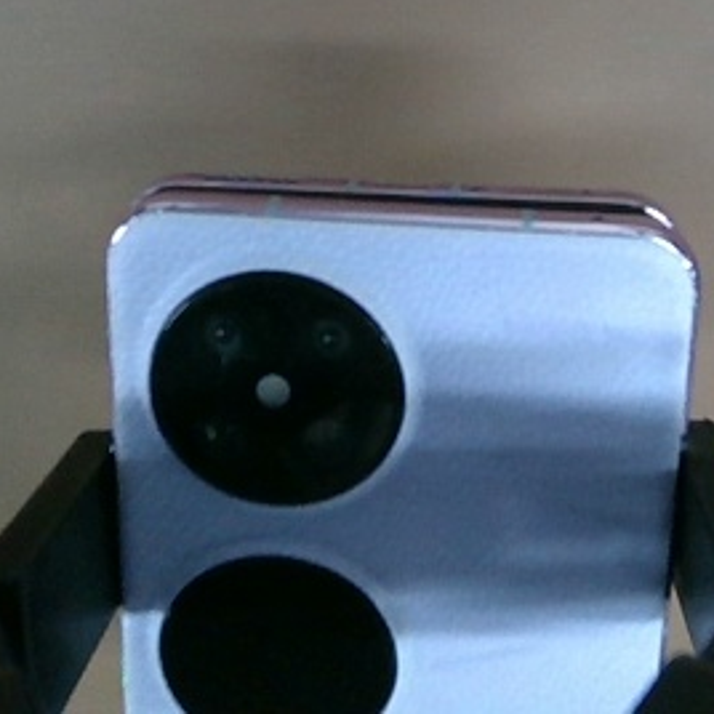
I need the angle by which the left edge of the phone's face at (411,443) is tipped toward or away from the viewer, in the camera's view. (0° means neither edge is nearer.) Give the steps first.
Normal (right, down, forward): x=-0.08, y=0.44, z=-0.90
Result: 2° away
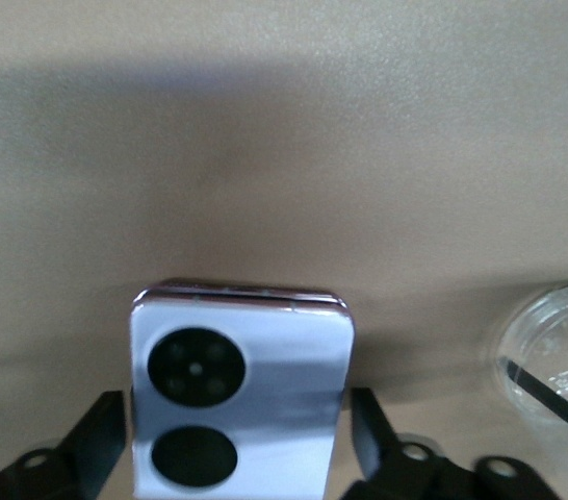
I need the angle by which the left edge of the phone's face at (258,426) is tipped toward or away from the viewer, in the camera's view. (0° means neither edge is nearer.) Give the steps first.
Normal (right, down, forward): x=0.09, y=0.30, z=-0.95
Result: 2° toward
